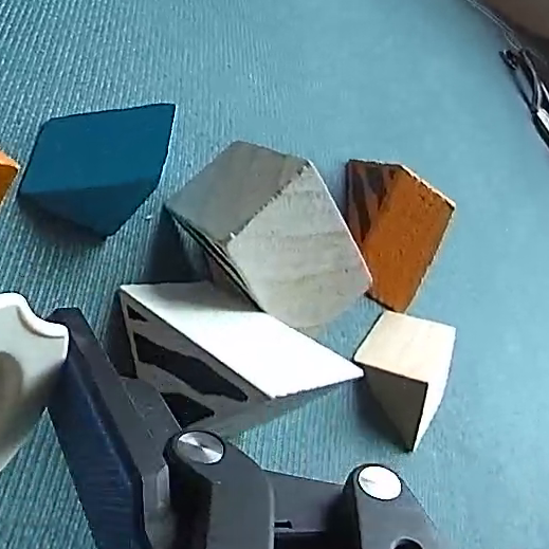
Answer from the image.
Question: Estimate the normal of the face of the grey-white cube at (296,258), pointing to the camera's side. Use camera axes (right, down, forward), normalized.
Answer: x=0.51, y=0.29, z=-0.81

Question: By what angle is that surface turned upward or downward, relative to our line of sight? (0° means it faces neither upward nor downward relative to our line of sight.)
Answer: 18 deg down

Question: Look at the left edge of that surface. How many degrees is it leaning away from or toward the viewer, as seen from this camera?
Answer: 34 deg toward

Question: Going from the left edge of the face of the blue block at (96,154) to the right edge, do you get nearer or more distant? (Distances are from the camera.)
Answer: nearer

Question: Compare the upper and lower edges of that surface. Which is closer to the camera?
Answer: lower

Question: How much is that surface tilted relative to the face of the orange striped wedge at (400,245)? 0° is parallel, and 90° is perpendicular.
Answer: 57 deg

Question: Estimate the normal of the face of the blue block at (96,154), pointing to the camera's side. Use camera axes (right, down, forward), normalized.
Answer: x=-0.13, y=-0.58, z=-0.80

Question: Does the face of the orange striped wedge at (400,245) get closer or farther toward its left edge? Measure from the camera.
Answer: closer

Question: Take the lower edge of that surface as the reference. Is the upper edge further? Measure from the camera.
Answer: no

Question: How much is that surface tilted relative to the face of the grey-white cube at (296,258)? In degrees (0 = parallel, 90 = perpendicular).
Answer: 11 deg

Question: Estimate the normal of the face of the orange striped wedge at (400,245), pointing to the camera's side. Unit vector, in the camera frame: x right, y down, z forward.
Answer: x=0.35, y=0.24, z=-0.90

